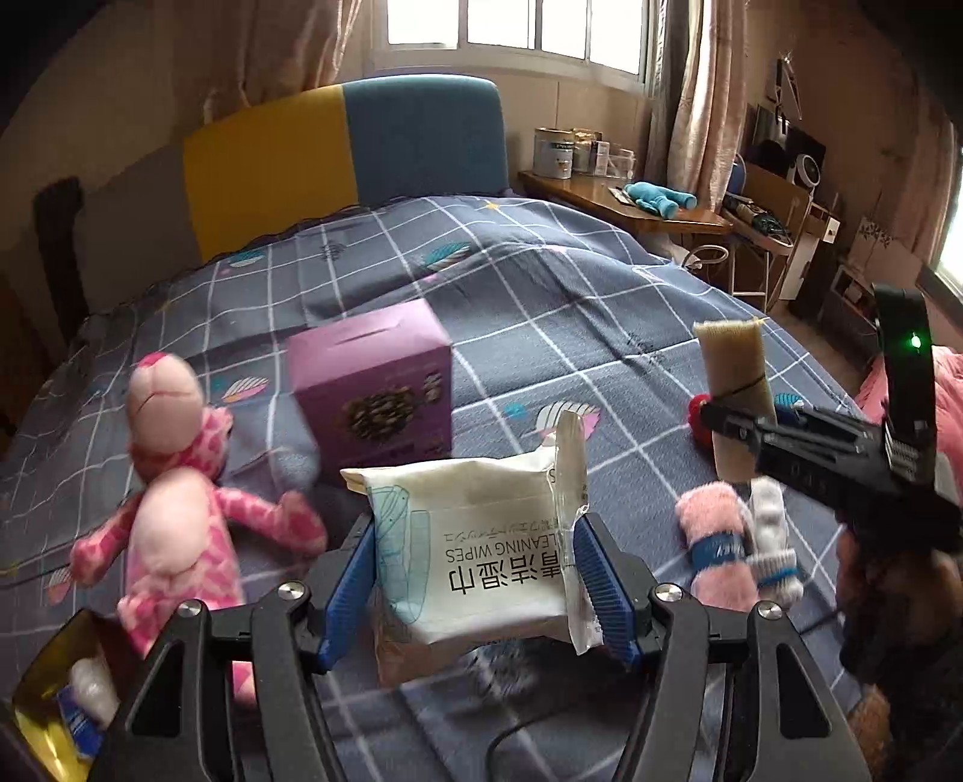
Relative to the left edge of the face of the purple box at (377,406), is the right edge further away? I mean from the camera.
Yep.
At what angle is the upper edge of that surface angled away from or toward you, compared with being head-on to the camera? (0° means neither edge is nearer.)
Toward me by 45°.
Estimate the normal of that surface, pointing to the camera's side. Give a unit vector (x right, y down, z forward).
x=0.43, y=0.66, z=-0.62
